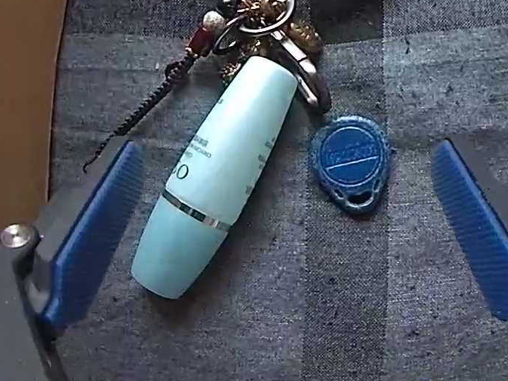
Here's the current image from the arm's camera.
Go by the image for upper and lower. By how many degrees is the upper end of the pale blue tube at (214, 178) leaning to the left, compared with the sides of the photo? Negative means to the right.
-29

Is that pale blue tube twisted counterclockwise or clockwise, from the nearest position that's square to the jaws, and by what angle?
32 degrees clockwise

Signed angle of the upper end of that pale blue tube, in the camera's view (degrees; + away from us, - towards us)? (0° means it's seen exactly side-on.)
-2

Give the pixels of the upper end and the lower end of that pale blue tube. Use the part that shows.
(277, 64) and (152, 292)

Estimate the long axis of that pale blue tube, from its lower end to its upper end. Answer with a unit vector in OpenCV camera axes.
x=0.46, y=-0.89, z=-0.01

